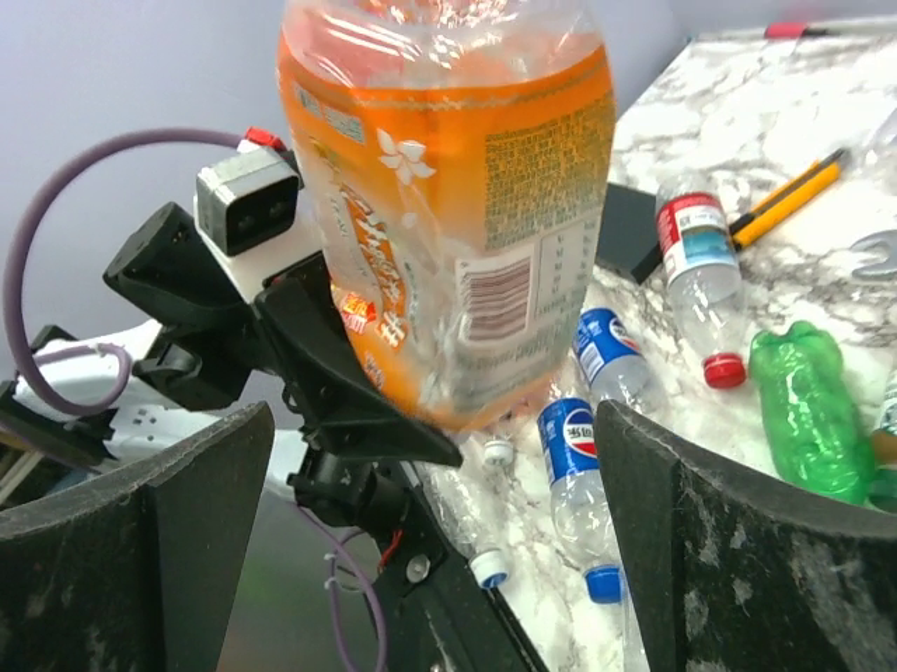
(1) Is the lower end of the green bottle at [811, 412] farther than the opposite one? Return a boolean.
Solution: false
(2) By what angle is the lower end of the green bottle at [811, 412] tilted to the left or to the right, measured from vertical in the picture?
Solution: 17 degrees to the right
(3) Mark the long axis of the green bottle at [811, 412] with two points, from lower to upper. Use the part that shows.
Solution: [839, 506] and [785, 325]
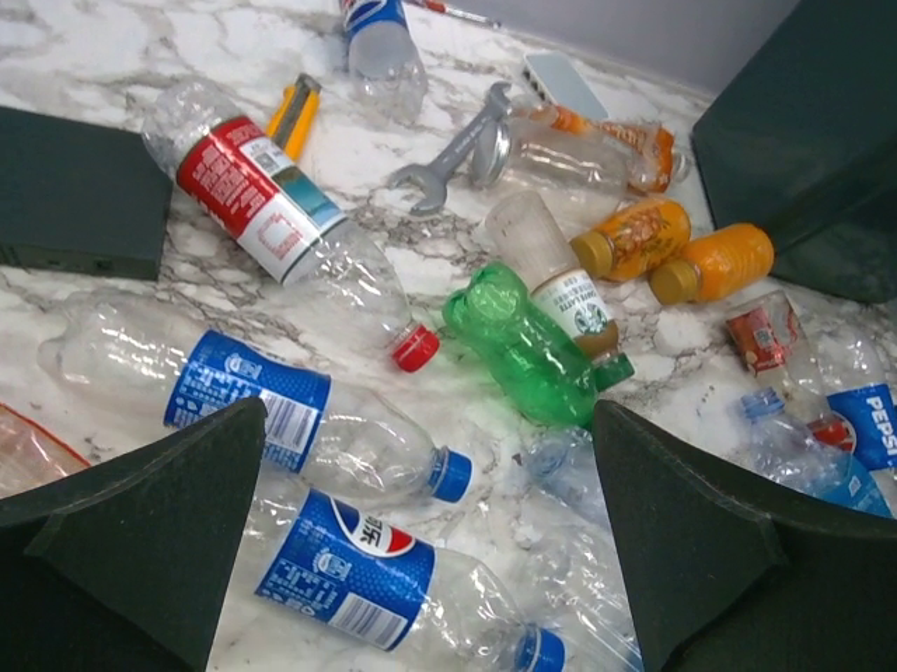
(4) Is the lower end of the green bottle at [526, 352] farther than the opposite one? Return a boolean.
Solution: true
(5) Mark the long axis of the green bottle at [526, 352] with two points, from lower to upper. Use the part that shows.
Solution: [589, 424] and [464, 282]
